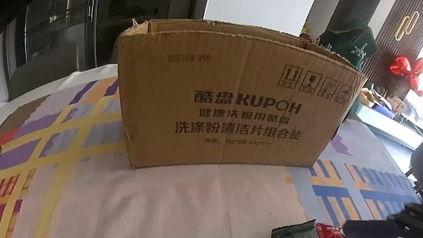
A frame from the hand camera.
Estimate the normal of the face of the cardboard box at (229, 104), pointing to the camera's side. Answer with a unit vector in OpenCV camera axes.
x=0.09, y=0.53, z=-0.84

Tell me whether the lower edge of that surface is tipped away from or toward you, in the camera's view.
away

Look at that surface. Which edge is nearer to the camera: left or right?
left

